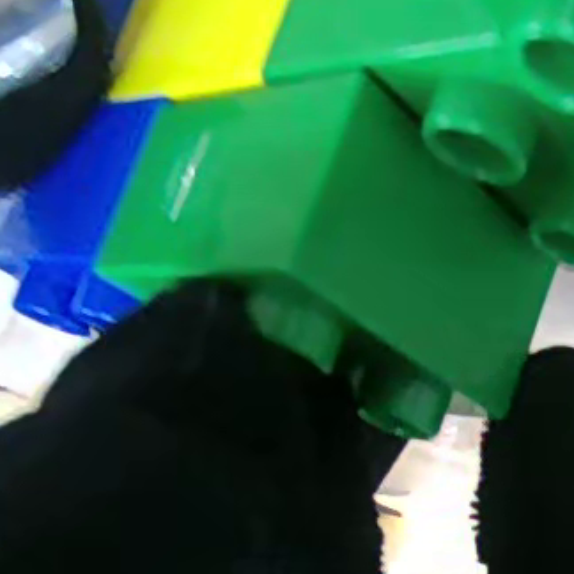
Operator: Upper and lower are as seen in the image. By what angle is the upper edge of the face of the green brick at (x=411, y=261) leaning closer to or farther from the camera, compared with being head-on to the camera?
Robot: 0 deg.
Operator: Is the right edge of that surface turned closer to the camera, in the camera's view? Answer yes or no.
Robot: No.
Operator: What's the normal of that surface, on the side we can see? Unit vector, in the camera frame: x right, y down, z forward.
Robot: x=0.51, y=0.02, z=-0.86
